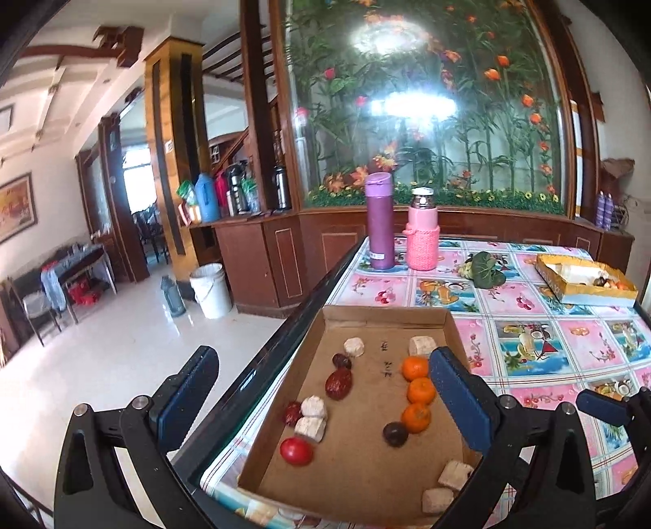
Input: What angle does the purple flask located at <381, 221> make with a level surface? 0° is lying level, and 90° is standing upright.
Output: 89°
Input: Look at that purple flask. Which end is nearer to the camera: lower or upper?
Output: the upper end
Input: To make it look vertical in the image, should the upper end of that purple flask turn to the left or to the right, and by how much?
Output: turn it to the right by 3°
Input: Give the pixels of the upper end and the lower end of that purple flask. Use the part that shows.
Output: <378, 172> and <383, 269>
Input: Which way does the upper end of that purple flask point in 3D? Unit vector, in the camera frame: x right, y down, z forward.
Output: x=-0.11, y=-0.93, z=-0.36
